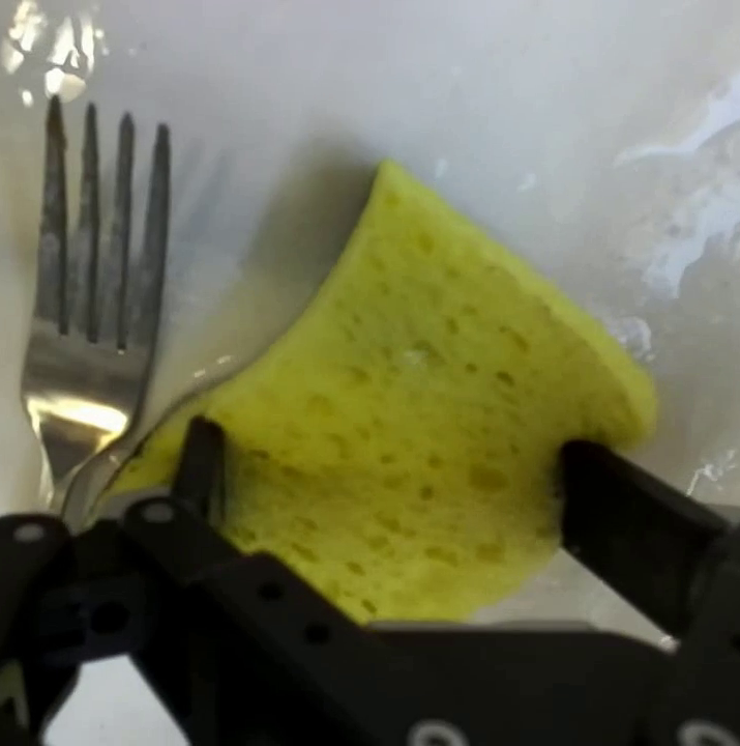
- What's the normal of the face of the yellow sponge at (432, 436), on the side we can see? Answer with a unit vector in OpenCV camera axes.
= x=0.02, y=0.27, z=-0.96
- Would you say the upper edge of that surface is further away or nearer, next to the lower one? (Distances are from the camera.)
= Nearer
